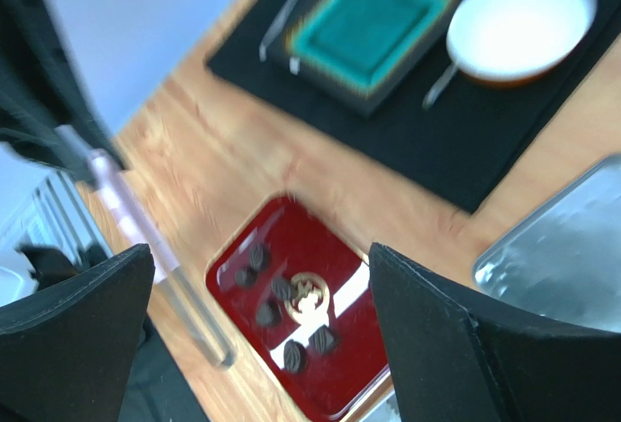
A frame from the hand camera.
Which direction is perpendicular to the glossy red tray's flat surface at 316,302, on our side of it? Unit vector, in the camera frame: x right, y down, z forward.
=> x=-0.30, y=-0.31, z=-0.90
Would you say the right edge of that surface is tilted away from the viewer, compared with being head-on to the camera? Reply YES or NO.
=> NO
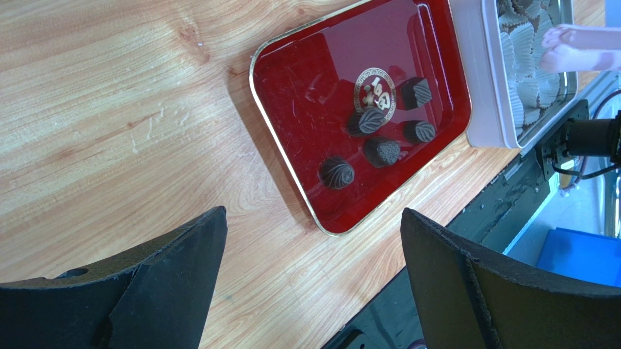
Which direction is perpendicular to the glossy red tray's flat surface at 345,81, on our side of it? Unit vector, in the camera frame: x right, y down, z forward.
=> x=0.53, y=0.09, z=-0.84
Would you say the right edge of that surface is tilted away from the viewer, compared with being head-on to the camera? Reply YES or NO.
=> YES
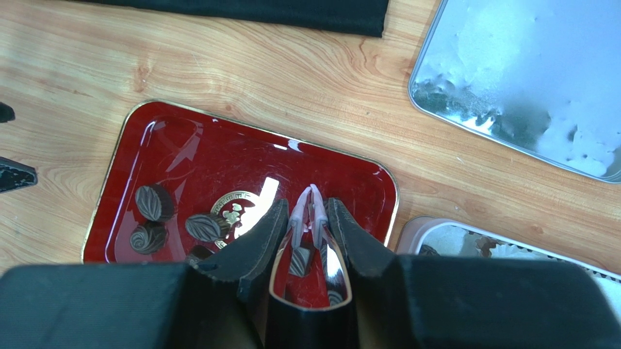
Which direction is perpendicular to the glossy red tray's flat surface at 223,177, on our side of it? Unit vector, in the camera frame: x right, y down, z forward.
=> x=-0.09, y=-0.08, z=-0.99
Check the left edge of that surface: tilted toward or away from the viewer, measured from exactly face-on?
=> away
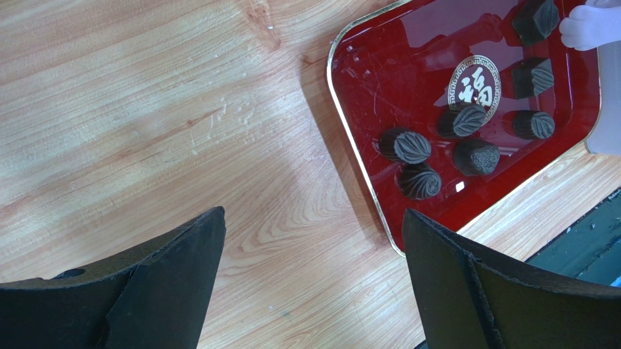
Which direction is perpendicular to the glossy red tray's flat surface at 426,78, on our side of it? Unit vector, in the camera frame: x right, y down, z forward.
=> x=0.36, y=0.18, z=-0.92
